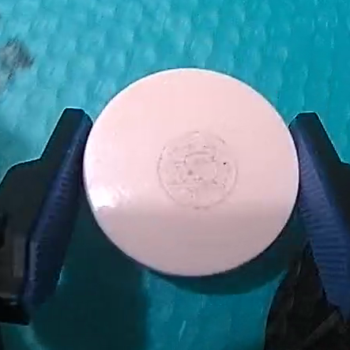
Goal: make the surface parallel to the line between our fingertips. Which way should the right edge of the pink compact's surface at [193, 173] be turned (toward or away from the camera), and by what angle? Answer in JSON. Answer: {"turn": "toward", "degrees": 3}
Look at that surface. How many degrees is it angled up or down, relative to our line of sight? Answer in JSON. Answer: {"direction": "up", "degrees": 11}
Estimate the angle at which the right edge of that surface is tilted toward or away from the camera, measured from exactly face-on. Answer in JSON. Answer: {"direction": "away", "degrees": 5}
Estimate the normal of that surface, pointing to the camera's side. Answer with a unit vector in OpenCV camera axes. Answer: x=0.05, y=-0.19, z=-0.98
